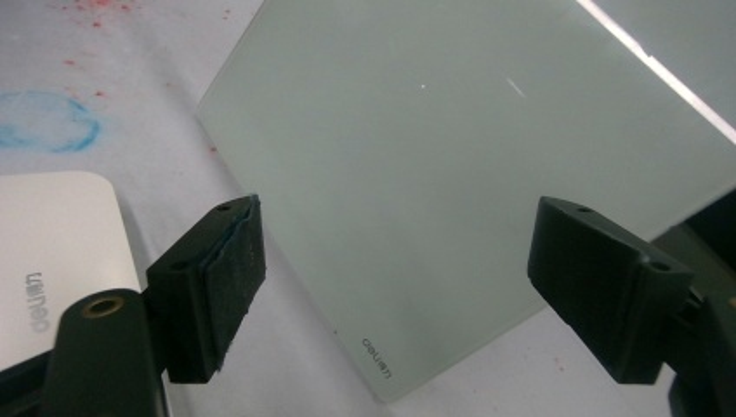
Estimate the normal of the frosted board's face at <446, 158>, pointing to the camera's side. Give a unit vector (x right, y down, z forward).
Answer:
[-0.50, 0.07, -0.87]
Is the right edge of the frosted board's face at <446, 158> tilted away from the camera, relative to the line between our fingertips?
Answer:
no
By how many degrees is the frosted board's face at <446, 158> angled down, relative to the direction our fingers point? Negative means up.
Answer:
-13
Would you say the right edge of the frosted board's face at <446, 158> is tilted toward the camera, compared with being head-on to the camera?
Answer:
yes
